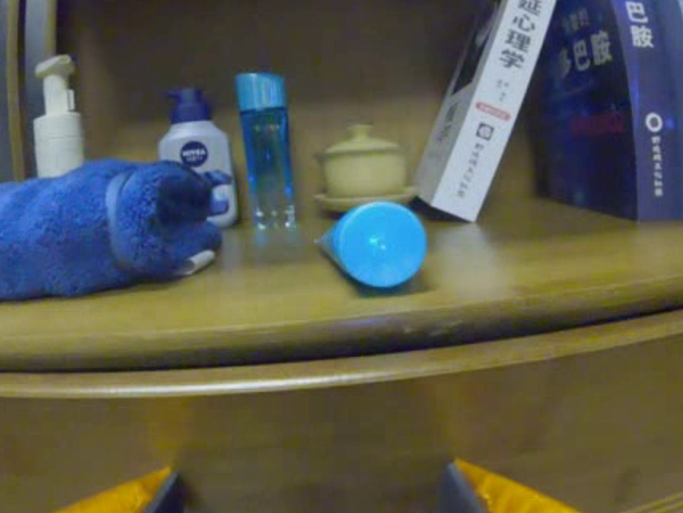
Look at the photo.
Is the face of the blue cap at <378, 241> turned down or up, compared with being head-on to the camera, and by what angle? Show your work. Normal (right, down, forward): [0.01, 0.05, -1.00]
Result: 1 degree down.
